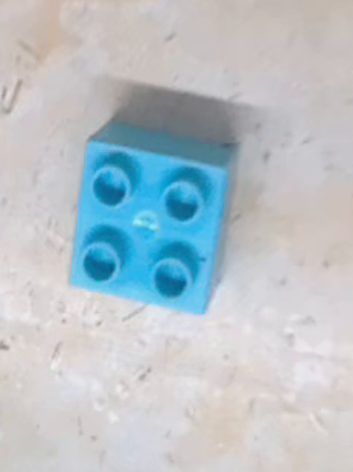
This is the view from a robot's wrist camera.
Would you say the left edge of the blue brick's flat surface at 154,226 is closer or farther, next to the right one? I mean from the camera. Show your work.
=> Normal (right, down, forward): (-0.21, 0.36, -0.91)
Result: farther
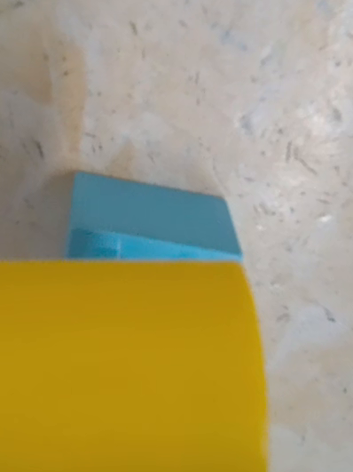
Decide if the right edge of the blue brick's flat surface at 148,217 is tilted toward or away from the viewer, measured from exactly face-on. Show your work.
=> Normal (right, down, forward): (0.24, -0.76, -0.60)
Result: away from the viewer
